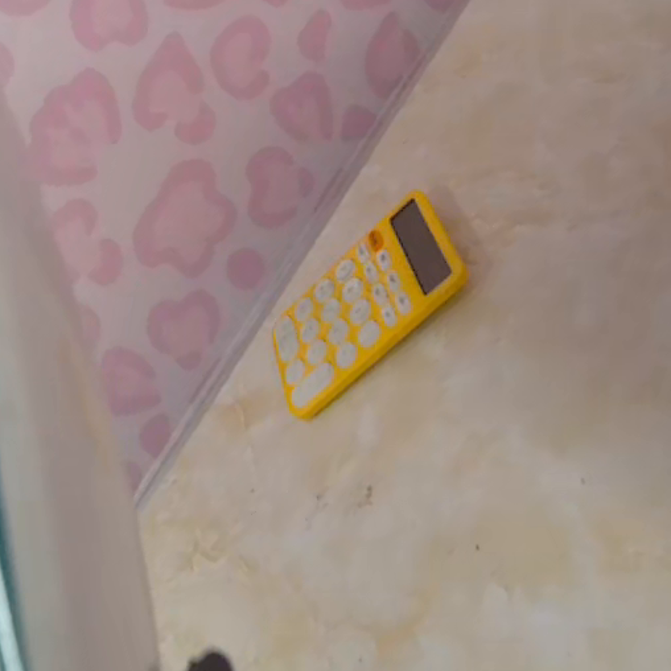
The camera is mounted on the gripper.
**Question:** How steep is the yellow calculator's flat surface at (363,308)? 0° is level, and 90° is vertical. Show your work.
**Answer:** Normal (right, down, forward): x=-0.66, y=-0.42, z=-0.63
Up: x=-0.62, y=-0.47, z=-0.63
Result: 4°.

